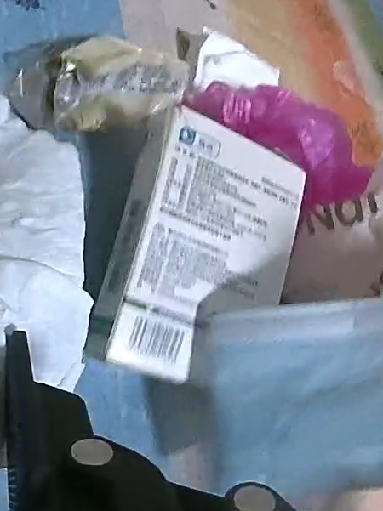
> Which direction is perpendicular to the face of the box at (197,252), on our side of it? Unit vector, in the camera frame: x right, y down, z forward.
(0.53, -0.02, -0.85)
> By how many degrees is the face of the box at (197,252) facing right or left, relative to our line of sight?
33 deg right
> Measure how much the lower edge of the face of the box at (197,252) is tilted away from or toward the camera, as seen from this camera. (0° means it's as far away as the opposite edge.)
1 deg toward
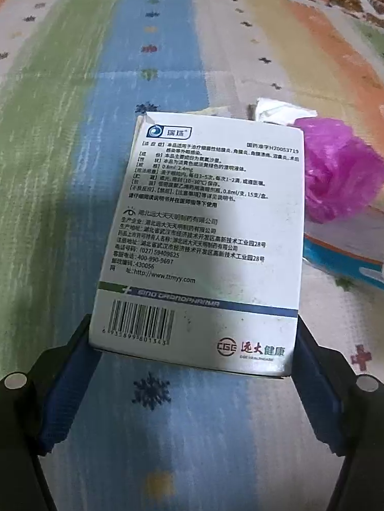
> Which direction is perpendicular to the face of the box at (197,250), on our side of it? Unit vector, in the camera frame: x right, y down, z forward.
(-0.05, -0.26, -0.96)
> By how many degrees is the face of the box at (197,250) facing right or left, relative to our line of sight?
2 deg left
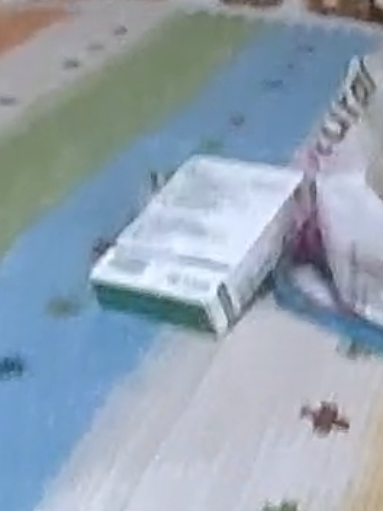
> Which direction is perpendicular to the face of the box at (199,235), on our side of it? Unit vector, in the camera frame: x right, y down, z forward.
(-0.27, -0.73, -0.62)
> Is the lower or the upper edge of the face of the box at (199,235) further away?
Upper
